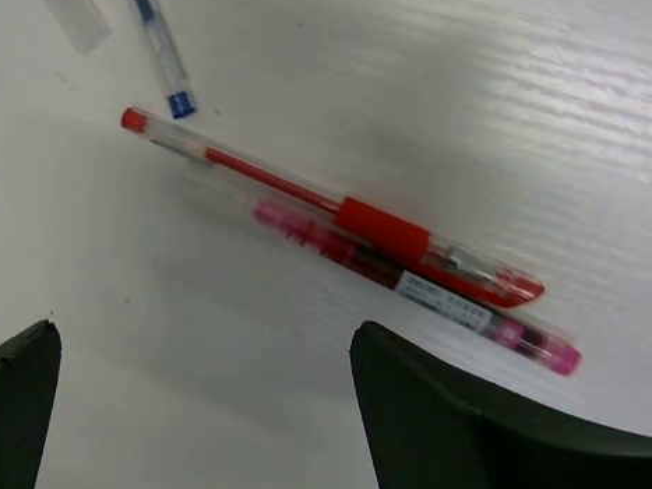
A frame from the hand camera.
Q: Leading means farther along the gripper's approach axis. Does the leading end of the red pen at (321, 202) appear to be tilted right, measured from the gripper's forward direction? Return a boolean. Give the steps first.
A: Ends: left (124, 112); right (536, 303)
Axis, right to left (right, down, forward): (-0.89, -0.44, 0.09)
Fingers: (-0.14, -0.74, 0.65)
Result: false
